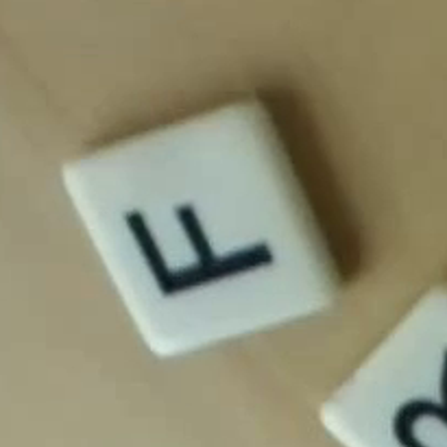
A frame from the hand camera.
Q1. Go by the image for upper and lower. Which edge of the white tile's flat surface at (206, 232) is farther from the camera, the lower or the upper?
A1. The lower edge.

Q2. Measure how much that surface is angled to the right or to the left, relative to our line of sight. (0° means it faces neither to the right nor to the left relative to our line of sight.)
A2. To the left by 19 degrees.

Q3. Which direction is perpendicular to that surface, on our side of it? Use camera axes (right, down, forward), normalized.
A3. x=-0.30, y=0.24, z=-0.92

